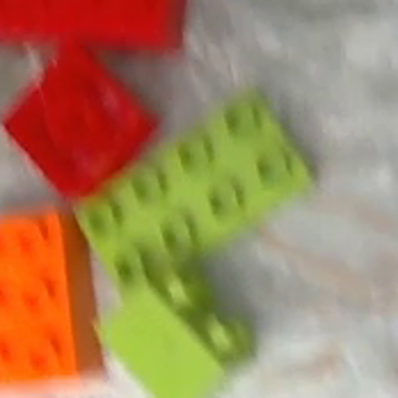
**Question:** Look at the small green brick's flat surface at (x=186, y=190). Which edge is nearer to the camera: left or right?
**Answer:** Right.

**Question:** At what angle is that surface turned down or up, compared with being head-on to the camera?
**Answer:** Up by 6°.

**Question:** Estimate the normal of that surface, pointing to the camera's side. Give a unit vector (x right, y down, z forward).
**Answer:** (-0.31, -0.09, -0.95)

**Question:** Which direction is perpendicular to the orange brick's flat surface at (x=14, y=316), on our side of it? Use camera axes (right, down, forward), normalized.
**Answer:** (-0.30, -0.07, -0.95)

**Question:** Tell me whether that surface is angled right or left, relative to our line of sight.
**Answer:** Left.

